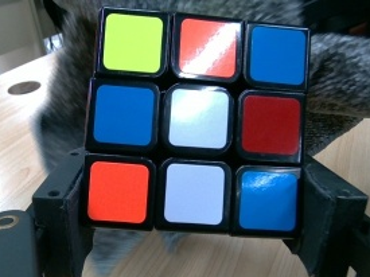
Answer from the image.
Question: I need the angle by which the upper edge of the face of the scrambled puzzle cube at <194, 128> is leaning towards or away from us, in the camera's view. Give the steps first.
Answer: Normal (right, down, forward): x=0.09, y=-0.13, z=-0.99
Result: 9 deg away

